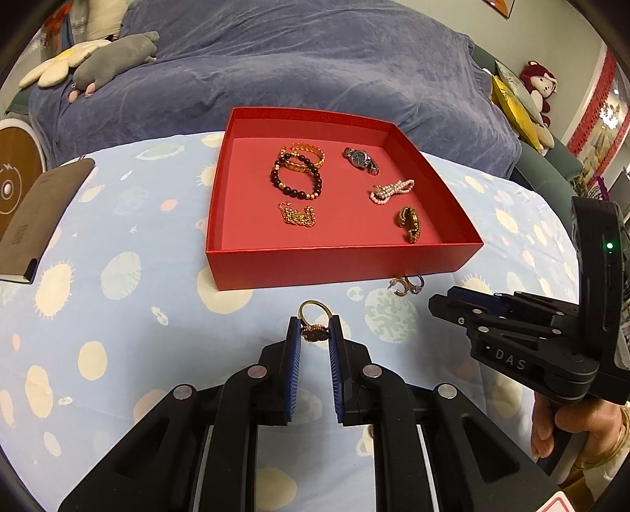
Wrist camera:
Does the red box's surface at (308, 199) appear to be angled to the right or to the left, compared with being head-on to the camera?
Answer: Right
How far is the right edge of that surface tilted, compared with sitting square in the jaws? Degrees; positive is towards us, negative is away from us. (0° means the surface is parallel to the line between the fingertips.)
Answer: -10
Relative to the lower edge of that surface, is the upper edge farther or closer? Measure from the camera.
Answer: Farther
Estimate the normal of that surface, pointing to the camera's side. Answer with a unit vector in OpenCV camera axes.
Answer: [0.18, -0.56, -0.81]
